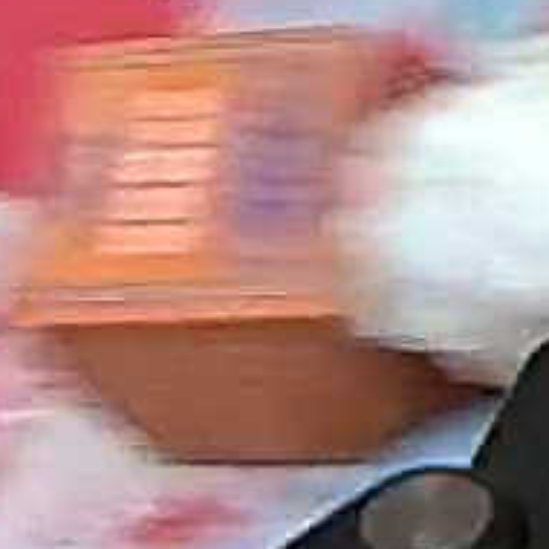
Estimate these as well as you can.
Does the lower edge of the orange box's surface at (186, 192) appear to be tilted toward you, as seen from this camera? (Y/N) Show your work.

Normal (right, down, forward): (-0.38, -0.45, -0.81)
Result: Y

